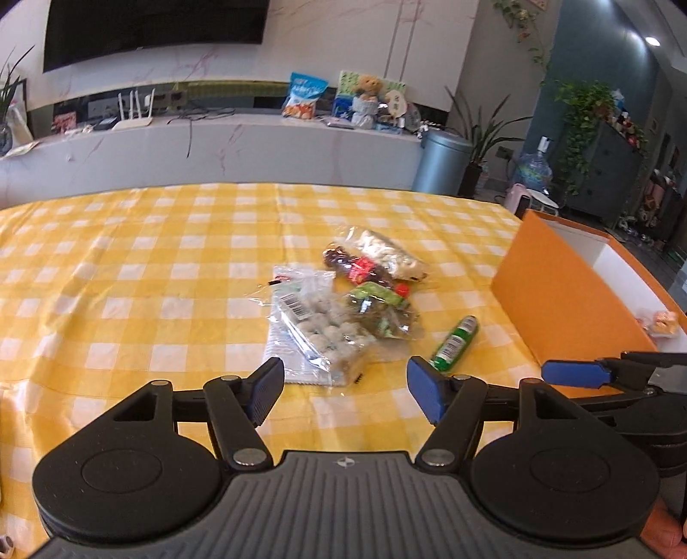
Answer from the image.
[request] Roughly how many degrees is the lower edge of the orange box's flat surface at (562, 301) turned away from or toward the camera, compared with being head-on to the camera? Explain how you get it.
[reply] Normal (right, down, forward): [-0.97, -0.04, -0.25]
Result: toward by 1°
